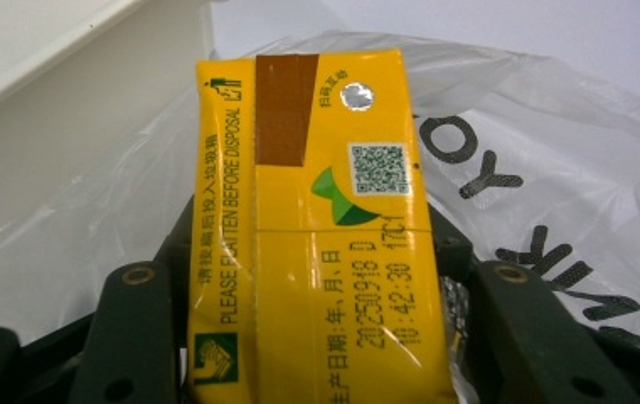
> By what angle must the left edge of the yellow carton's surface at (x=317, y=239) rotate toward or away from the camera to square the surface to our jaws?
Turn it 4° toward the camera
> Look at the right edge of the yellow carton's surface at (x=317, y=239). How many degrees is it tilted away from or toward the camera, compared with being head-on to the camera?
2° away from the camera
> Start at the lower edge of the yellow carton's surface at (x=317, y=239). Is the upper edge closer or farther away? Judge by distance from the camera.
Farther away
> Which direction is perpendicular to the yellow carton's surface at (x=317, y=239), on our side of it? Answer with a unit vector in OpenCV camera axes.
x=0.03, y=-0.30, z=-0.95
